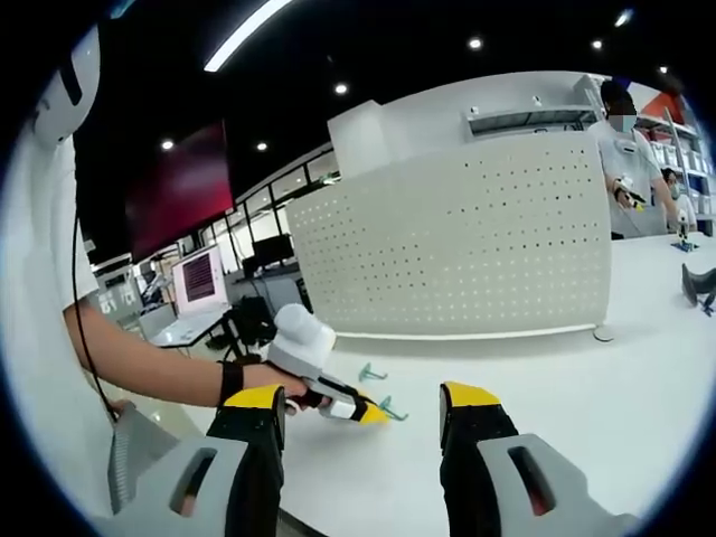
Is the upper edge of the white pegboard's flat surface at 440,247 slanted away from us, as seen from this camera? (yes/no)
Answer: No.
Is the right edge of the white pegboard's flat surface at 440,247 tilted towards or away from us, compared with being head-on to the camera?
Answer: Towards us.
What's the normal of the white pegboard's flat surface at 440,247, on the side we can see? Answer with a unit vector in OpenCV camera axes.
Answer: (-0.50, 0.28, -0.82)
